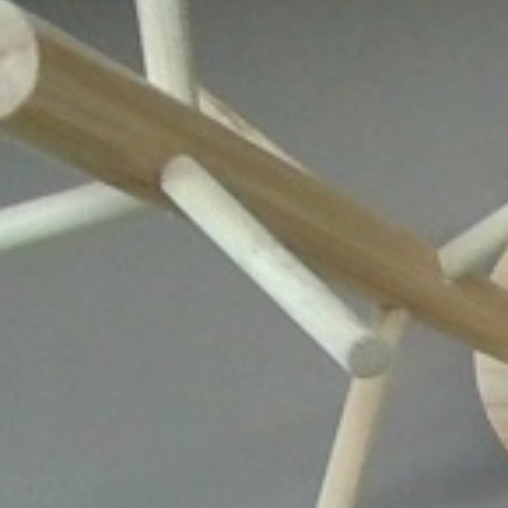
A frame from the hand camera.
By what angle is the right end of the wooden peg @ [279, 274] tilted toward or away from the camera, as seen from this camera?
52 degrees toward the camera
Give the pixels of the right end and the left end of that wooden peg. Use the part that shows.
[380, 372] and [167, 165]
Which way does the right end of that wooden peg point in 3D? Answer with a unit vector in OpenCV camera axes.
x=0.42, y=0.44, z=-0.80
